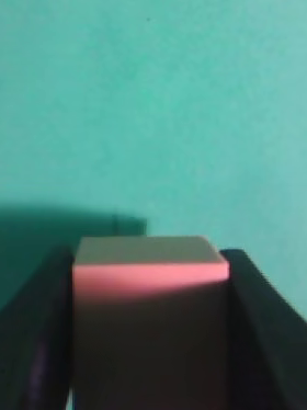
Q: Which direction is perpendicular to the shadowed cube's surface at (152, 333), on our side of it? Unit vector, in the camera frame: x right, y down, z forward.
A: (0.08, 0.17, -0.98)
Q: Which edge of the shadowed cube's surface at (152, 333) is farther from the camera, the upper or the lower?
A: the lower edge
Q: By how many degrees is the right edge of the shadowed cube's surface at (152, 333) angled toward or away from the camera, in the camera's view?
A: away from the camera by 5 deg
